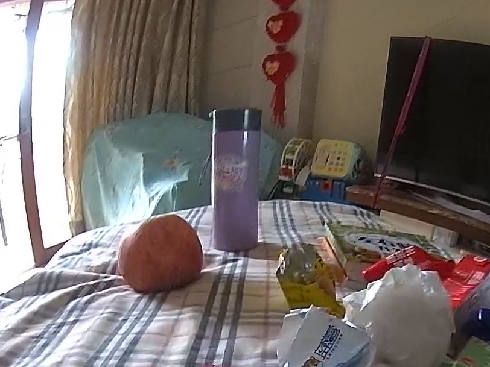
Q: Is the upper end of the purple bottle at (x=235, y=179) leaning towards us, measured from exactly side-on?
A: yep
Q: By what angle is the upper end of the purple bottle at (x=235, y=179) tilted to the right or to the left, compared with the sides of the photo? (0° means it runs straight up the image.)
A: to the right by 1°
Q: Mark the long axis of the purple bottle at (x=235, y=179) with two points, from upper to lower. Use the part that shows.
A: (x=238, y=108) and (x=235, y=251)
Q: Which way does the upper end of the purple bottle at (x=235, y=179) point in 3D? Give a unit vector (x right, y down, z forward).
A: (0.00, -0.98, -0.18)
